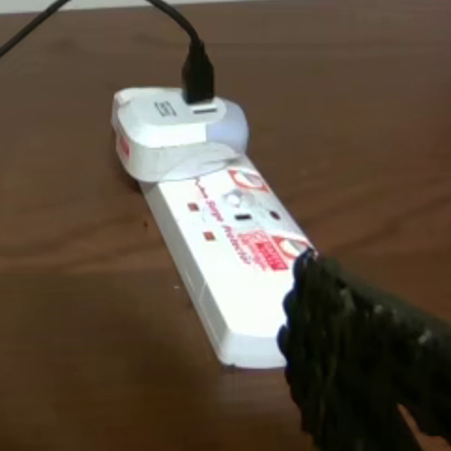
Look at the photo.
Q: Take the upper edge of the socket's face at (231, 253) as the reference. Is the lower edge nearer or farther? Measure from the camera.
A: Nearer.
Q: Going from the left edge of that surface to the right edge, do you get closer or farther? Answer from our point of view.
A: Farther.
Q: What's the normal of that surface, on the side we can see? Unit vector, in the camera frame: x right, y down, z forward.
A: x=0.10, y=-0.72, z=-0.68
